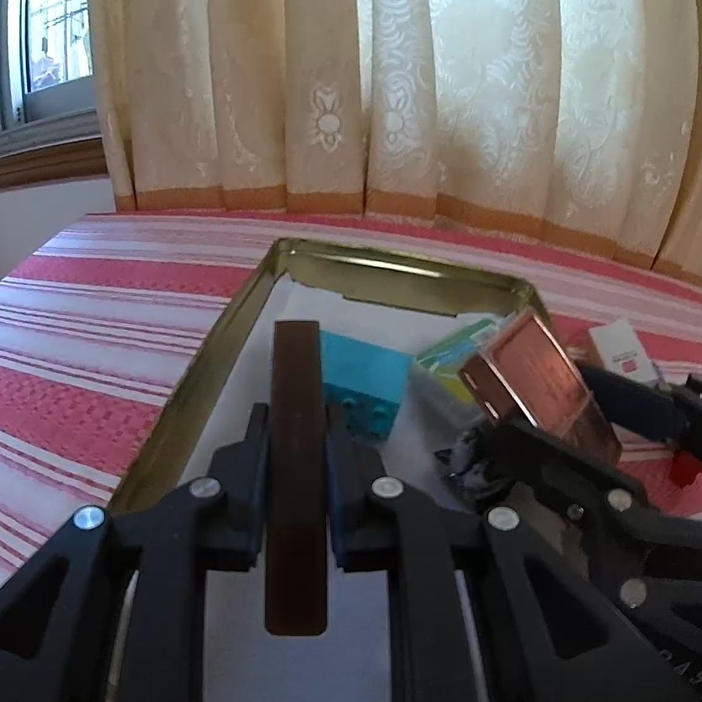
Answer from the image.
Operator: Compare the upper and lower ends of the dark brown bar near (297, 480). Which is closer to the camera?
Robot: the lower end
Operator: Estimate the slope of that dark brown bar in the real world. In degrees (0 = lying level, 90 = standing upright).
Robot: 16°
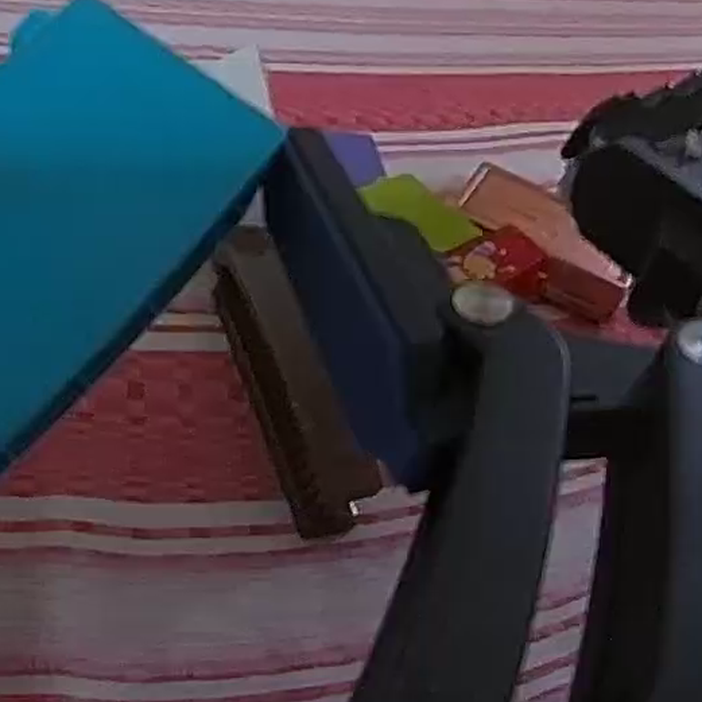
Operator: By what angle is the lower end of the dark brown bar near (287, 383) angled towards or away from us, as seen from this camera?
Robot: 31° towards us
